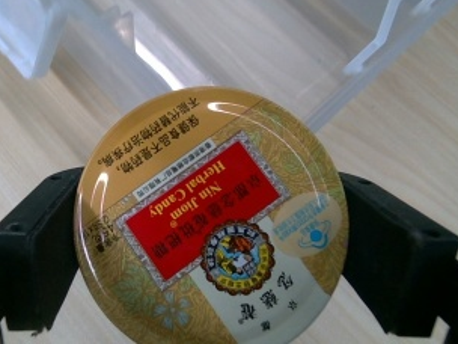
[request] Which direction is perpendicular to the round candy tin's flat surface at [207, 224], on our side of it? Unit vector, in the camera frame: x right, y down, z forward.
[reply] [0.17, -0.11, -0.98]
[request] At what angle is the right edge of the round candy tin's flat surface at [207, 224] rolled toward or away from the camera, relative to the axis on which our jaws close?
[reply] 1 degree toward the camera
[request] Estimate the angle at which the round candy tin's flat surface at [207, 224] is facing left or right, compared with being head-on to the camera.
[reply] 6 degrees right
